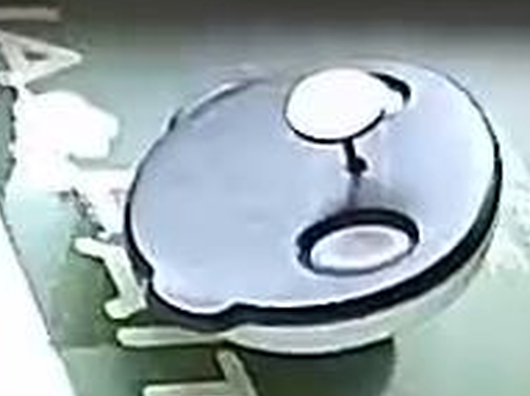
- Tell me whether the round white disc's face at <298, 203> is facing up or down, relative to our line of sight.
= Up.
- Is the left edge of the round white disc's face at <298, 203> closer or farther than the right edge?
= Farther.
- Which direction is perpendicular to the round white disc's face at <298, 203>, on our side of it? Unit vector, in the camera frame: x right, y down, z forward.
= x=-0.15, y=-0.77, z=-0.62
